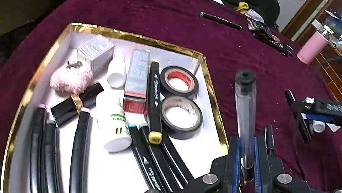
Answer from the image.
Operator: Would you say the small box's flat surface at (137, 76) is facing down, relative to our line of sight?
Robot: No.
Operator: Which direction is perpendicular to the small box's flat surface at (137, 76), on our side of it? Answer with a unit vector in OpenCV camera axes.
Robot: [0.28, -0.63, -0.73]
